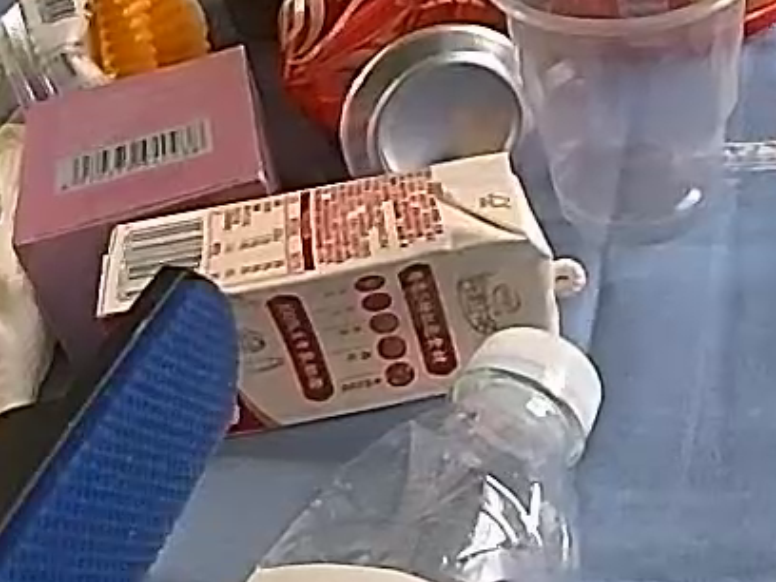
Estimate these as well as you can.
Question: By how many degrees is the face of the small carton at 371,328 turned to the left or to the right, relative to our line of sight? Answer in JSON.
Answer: {"direction": "right", "degrees": 7}

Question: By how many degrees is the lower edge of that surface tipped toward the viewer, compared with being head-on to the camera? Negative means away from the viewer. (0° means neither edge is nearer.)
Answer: -42

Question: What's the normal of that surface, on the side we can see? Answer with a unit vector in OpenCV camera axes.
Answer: (0.10, 0.64, -0.76)

